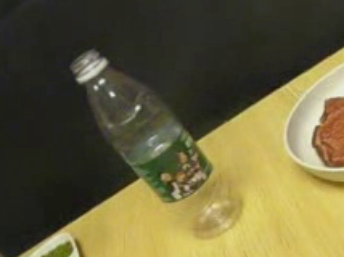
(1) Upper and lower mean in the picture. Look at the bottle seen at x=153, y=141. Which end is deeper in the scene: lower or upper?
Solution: The lower end
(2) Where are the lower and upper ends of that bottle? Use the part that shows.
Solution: x=231, y=225 and x=75, y=58
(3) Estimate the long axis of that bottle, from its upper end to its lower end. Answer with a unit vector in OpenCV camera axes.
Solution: x=0.61, y=0.76, z=0.23
